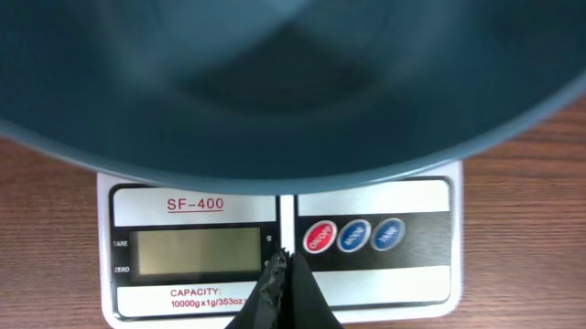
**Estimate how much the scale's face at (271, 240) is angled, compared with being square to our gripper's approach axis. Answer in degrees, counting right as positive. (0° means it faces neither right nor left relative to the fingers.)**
4

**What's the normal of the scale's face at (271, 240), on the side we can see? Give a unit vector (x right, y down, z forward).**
x=0.06, y=0.01, z=-1.00

